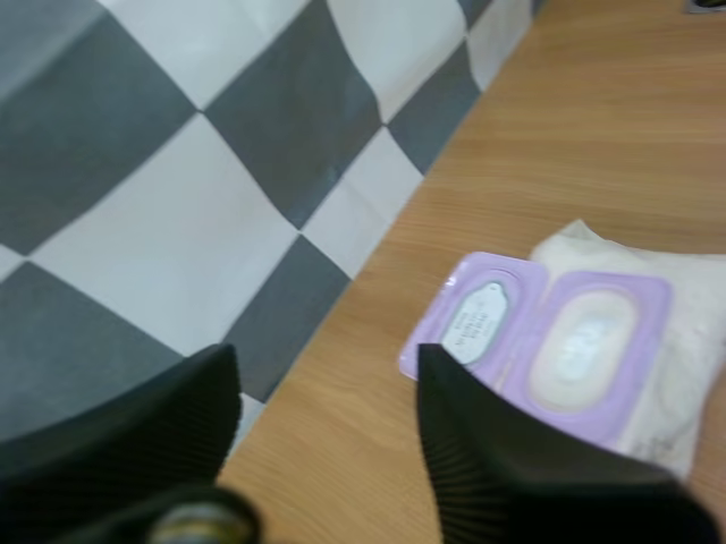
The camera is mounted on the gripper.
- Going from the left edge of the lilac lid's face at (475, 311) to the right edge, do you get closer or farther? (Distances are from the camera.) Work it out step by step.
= Normal (right, down, forward): [-0.46, -0.62, -0.63]
Result: Closer.
